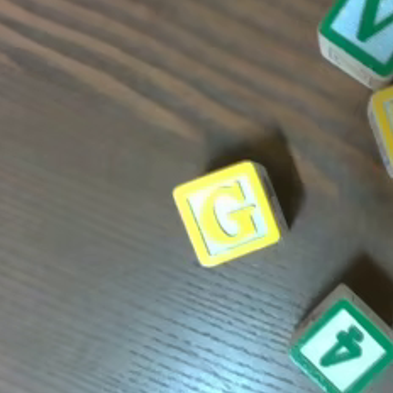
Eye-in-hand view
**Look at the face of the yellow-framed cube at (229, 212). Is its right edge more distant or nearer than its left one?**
nearer

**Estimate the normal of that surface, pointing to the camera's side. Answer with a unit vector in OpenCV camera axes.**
x=-0.25, y=0.00, z=-0.97

